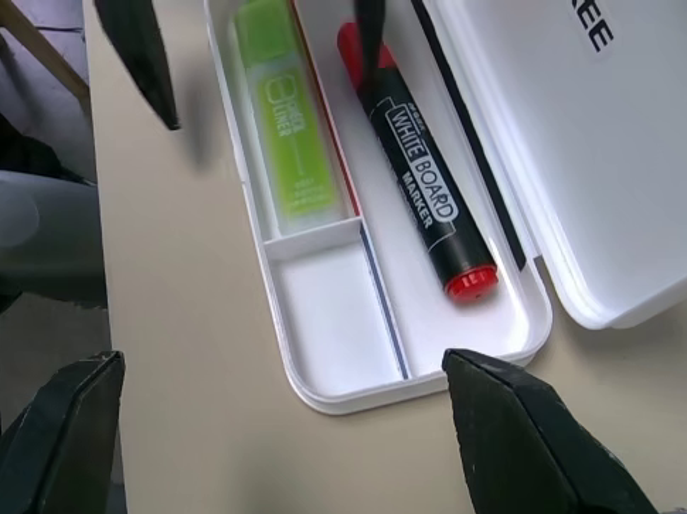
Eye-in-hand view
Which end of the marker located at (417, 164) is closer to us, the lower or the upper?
Lower

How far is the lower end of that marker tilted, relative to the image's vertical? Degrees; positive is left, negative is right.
-25

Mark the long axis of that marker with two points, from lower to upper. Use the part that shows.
(479, 298) and (350, 20)

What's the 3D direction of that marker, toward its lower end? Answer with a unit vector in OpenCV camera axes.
(0.32, 0.84, -0.43)

